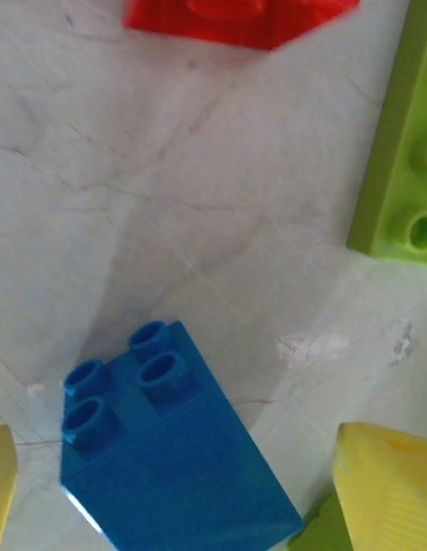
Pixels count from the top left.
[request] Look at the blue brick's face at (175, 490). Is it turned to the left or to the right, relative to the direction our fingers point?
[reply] to the right
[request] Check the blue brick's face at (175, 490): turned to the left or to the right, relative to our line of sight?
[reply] to the right
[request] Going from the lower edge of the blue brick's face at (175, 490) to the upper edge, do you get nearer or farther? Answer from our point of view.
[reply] nearer
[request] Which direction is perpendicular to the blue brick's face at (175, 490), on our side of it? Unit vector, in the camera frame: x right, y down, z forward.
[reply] [0.27, 0.19, -0.94]
